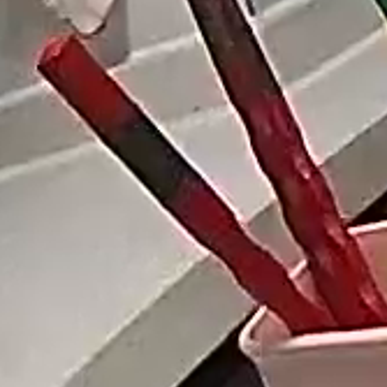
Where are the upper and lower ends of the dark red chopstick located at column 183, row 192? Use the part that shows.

column 47, row 43 and column 325, row 340

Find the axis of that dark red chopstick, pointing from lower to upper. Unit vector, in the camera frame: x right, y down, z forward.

[-0.63, -0.64, -0.43]

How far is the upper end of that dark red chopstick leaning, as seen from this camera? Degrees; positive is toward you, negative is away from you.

26

